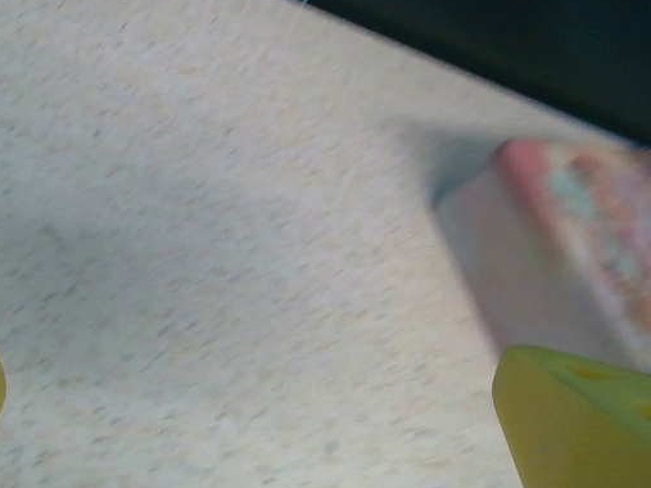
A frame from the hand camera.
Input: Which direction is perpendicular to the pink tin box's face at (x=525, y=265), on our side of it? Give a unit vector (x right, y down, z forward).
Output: (-0.85, 0.04, -0.52)
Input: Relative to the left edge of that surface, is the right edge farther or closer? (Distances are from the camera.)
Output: Closer
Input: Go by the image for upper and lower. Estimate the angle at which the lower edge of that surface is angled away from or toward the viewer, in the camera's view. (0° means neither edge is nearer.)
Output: 6 deg away
